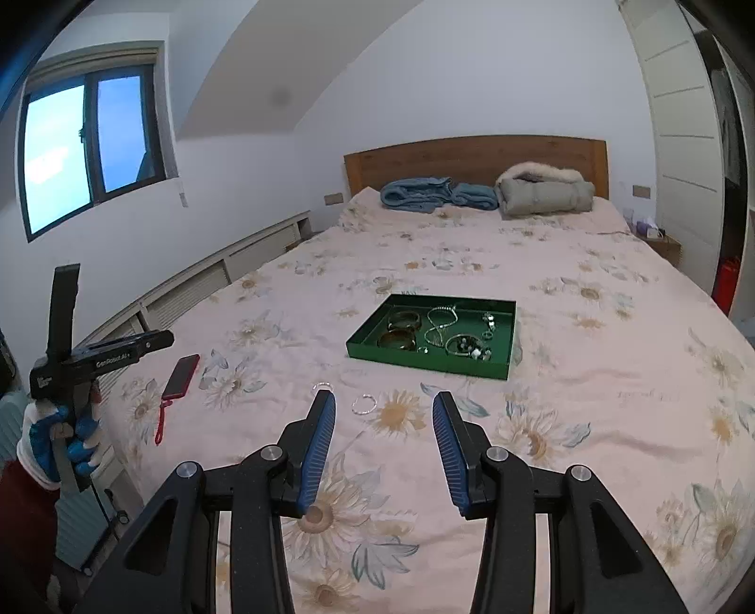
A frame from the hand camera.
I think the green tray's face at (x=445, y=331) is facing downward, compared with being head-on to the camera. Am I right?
no
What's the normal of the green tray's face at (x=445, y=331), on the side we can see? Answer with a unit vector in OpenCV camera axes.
(-0.17, -0.88, -0.45)
